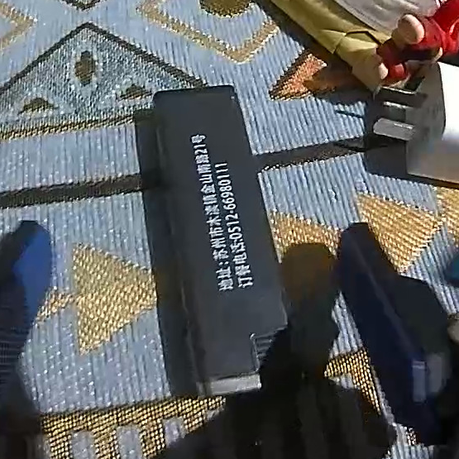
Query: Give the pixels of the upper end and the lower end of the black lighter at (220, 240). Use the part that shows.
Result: (199, 86) and (240, 394)
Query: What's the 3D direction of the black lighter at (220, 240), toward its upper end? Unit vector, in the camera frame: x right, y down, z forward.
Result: x=-0.14, y=-0.94, z=0.32
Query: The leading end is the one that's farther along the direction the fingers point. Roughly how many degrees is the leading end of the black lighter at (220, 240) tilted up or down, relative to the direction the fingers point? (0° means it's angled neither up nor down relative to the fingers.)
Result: 41° up
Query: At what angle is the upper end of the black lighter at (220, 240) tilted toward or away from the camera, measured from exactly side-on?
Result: 19° away from the camera
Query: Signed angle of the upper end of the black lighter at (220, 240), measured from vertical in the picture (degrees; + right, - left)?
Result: -8
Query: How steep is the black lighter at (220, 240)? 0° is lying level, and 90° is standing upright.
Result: 1°
